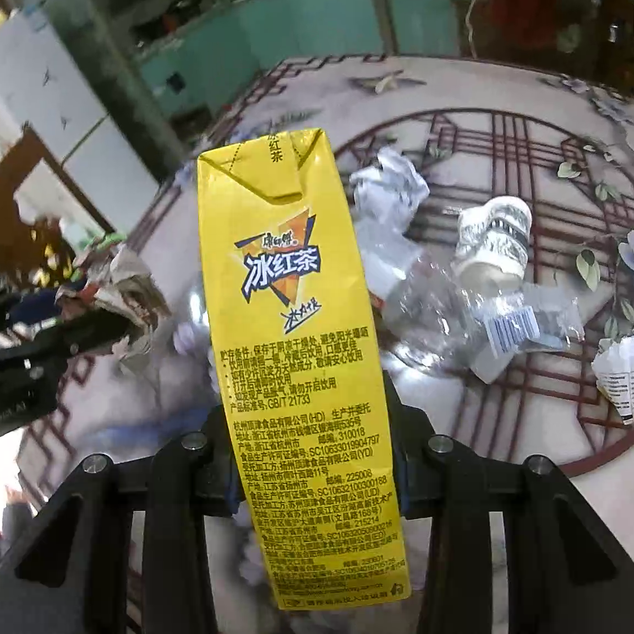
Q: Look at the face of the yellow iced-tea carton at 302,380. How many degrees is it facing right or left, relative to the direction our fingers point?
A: 1° left.
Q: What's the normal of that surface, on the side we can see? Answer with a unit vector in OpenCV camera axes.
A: (0.00, -0.06, -1.00)
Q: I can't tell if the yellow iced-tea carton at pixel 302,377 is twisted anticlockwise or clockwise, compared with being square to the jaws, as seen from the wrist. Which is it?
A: Anticlockwise.
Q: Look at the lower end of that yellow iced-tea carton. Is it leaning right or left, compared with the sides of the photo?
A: Right.
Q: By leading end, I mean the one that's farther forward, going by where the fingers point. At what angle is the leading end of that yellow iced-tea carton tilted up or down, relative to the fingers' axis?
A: 67° up.
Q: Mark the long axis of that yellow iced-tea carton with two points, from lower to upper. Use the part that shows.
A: 347,612 and 265,134
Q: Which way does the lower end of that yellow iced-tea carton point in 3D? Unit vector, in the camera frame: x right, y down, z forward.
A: (0.17, 0.98, -0.06)
